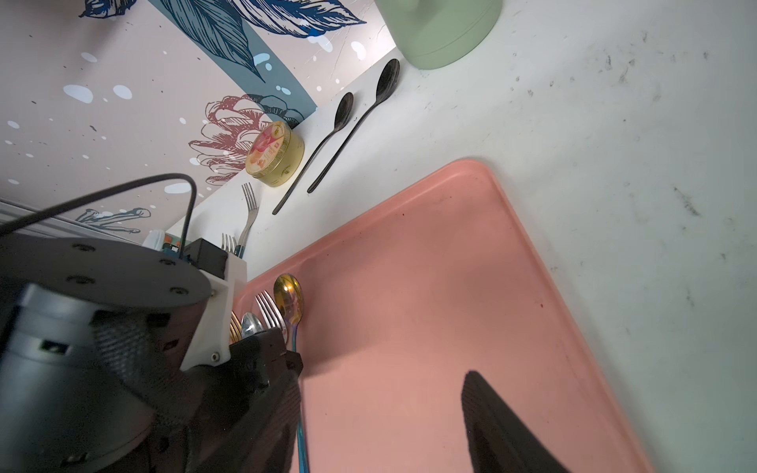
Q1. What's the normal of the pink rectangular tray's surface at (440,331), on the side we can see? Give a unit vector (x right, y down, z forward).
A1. [-0.52, -0.38, -0.77]

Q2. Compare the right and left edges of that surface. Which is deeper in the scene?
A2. the left edge

